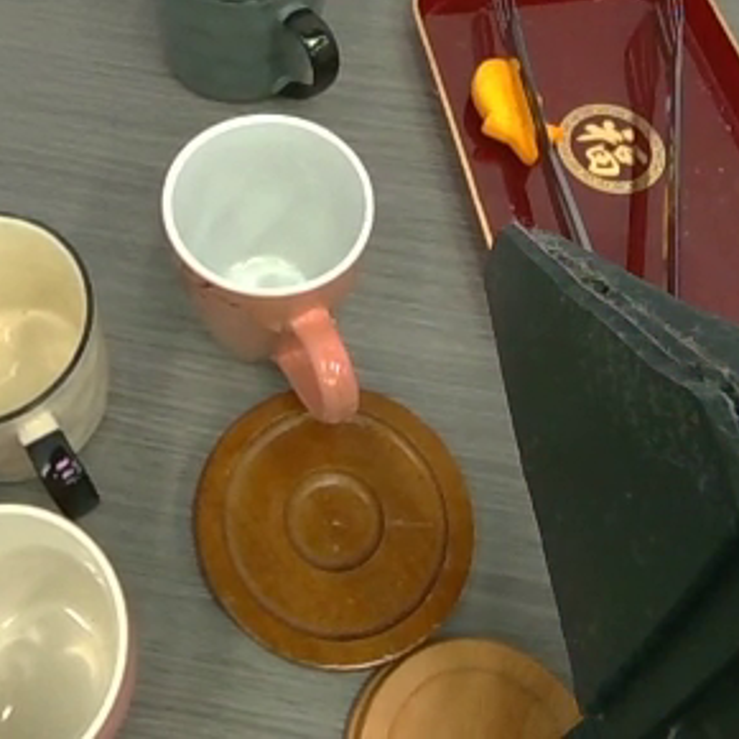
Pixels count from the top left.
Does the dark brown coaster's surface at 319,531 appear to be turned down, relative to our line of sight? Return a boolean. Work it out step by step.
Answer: Normal (right, down, forward): x=0.10, y=-0.32, z=-0.94
Result: False
